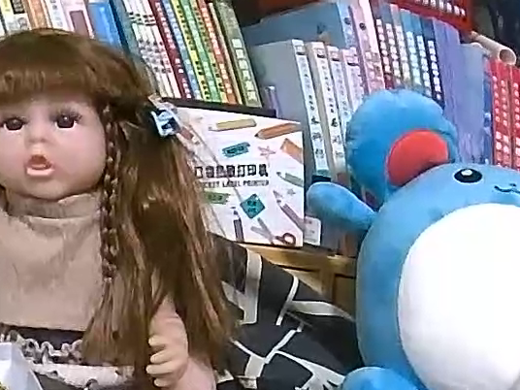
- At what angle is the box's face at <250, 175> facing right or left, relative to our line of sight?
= 23° right
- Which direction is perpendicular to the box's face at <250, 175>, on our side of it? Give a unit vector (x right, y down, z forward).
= (0.41, 0.01, -0.91)
